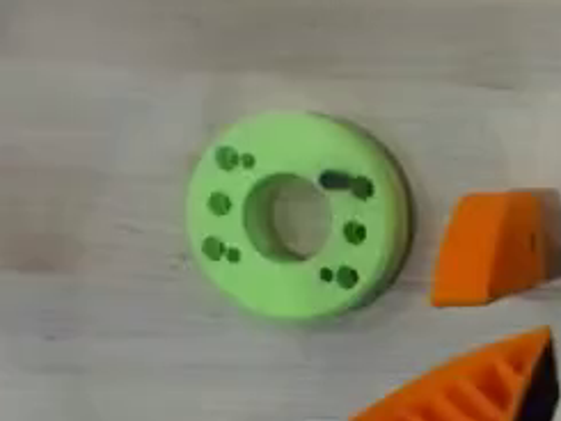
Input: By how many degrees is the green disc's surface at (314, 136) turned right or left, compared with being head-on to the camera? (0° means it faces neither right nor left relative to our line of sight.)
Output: 26 degrees left
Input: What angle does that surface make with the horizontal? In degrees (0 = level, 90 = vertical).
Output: 0 degrees
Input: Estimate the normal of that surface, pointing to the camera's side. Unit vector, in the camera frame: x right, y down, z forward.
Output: [-0.48, 0.01, -0.88]
